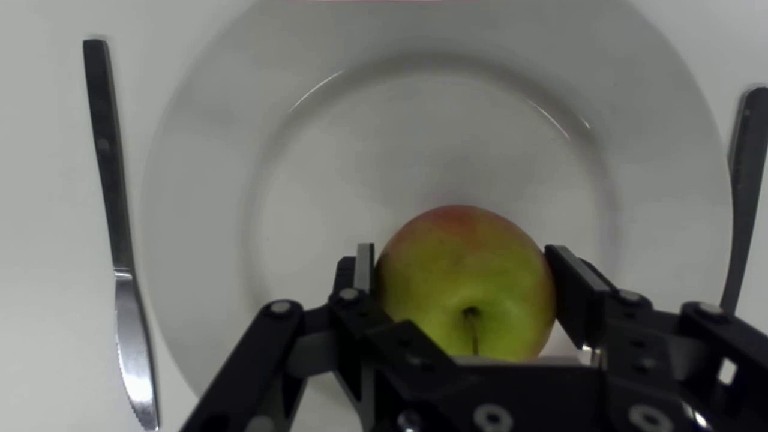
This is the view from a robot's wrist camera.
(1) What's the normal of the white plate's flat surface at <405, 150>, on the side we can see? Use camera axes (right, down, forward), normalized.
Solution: [-0.01, 0.17, -0.99]
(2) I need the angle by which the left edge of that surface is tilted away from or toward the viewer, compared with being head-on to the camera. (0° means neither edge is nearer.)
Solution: 3° toward the viewer
